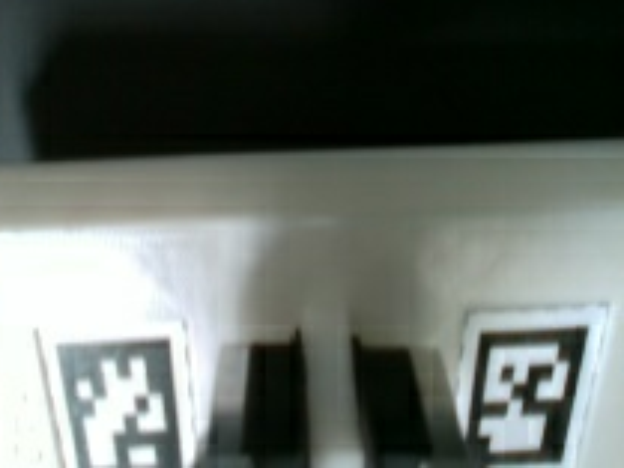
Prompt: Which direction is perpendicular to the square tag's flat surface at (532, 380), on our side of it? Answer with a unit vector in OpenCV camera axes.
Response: (0.05, 0.55, -0.84)

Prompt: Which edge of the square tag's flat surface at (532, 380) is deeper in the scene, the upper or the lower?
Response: the lower edge

